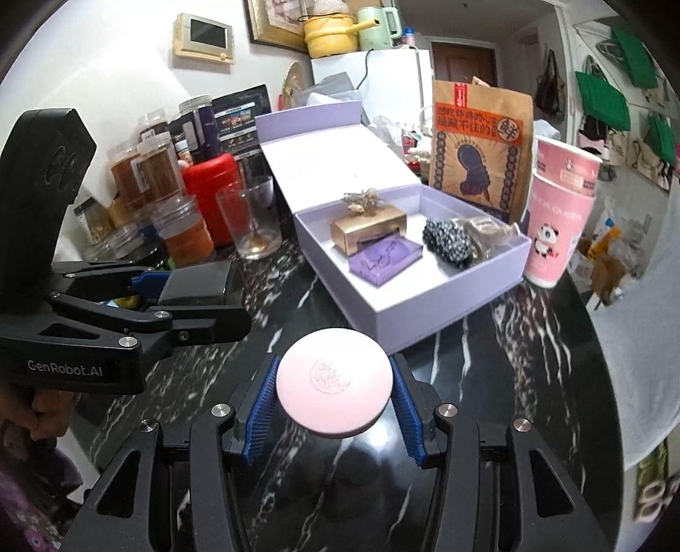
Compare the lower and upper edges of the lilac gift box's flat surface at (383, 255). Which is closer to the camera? the lower edge
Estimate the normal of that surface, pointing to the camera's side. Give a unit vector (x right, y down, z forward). [-0.11, -0.79, -0.61]
